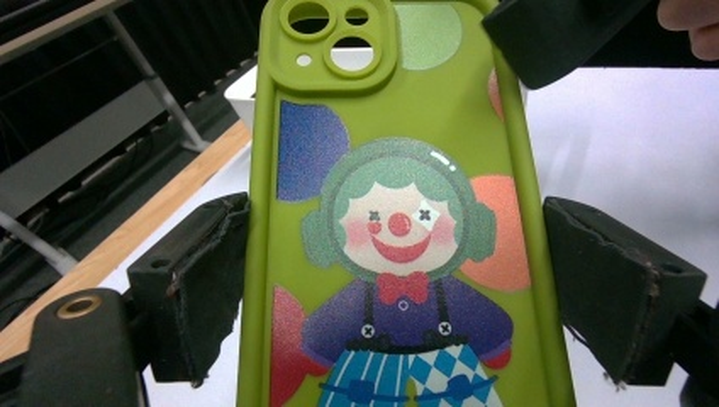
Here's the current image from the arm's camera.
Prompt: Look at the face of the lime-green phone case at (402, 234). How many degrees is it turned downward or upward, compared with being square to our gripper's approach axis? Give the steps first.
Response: Normal (right, down, forward): (0.00, -0.28, -0.96)
Fingers: (0.00, -0.30, 0.95)
Result: 34° up

